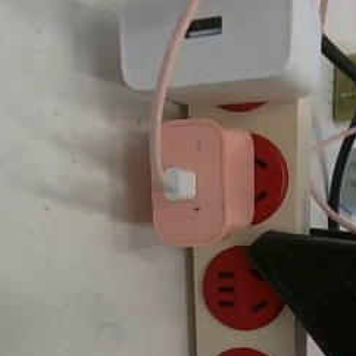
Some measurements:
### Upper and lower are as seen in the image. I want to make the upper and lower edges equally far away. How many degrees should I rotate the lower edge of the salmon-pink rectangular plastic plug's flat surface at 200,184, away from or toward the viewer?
Turn it toward the viewer by 4 degrees.

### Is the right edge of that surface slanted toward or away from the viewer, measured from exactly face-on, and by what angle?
Toward the viewer by 14 degrees.

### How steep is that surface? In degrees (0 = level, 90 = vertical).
73 degrees.

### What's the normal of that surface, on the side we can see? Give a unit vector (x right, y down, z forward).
x=-0.28, y=0.05, z=-0.96

